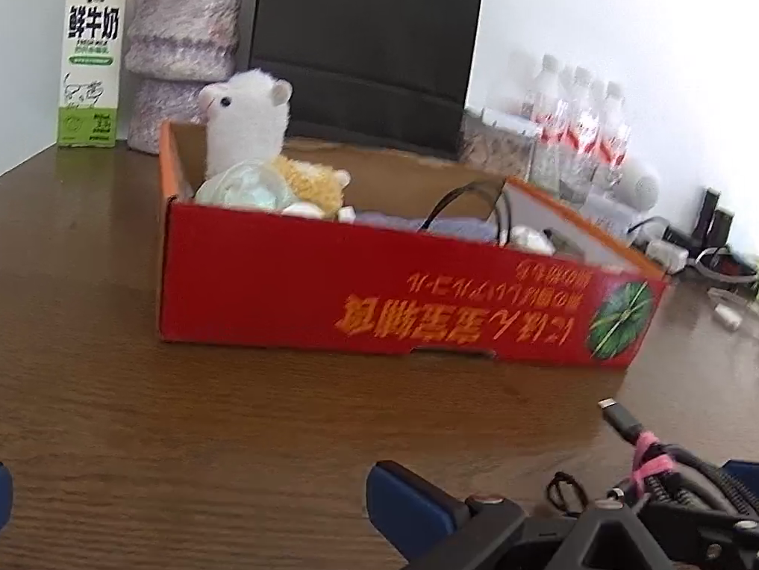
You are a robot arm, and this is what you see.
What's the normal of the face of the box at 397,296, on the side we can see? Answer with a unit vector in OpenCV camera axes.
(0.32, 0.49, -0.81)
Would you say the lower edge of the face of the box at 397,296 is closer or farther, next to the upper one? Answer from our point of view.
farther
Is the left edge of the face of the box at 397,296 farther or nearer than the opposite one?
nearer
